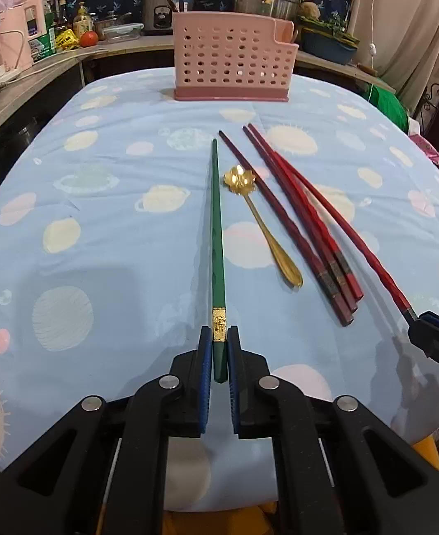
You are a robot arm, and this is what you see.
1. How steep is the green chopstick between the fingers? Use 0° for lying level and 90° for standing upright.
6 degrees
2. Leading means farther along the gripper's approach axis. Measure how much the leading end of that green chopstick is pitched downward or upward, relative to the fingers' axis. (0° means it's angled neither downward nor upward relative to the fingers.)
Upward by 37 degrees
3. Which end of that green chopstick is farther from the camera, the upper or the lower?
The upper end
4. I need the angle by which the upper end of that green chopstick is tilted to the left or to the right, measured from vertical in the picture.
To the left by 2 degrees
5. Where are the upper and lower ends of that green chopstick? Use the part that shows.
x=214, y=138 and x=221, y=382
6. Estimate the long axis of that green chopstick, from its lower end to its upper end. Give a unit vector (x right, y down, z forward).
[-0.03, -0.79, 0.61]
